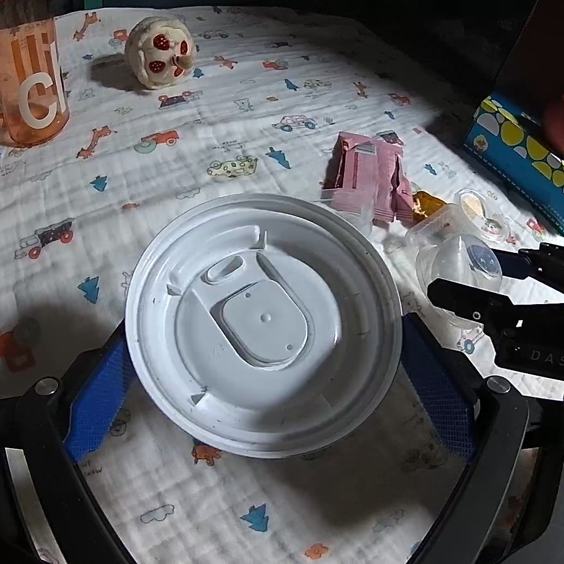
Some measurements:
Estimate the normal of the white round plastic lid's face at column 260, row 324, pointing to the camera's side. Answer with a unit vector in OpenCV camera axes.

x=0.14, y=-0.38, z=-0.91

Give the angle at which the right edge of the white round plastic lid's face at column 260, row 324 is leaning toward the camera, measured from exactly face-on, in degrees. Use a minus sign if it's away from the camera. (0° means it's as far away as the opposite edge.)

-5

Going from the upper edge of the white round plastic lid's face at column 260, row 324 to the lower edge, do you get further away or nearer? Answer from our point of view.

Nearer

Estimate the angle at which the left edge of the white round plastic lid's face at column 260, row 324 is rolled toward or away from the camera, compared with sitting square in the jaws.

5° toward

